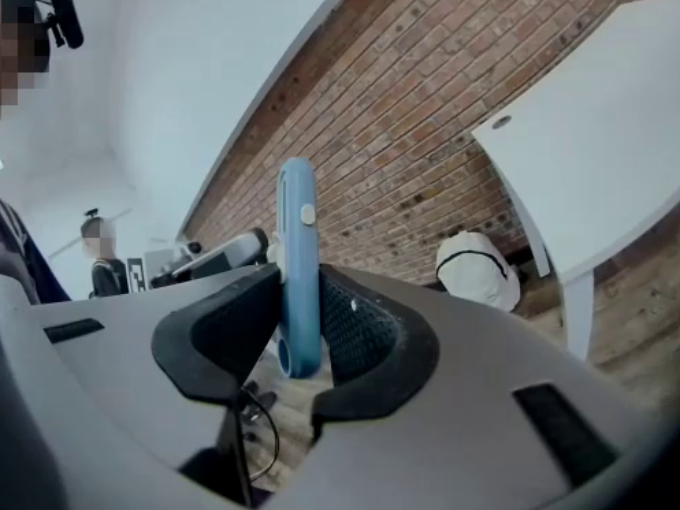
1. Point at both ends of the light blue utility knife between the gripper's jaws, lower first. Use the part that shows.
<303, 378> and <296, 157>
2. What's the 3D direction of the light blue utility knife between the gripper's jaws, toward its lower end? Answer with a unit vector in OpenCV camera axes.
[0.08, 1.00, -0.03]
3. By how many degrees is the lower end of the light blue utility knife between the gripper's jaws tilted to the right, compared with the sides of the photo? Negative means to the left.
2
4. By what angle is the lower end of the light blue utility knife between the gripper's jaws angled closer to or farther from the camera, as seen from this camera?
0°.
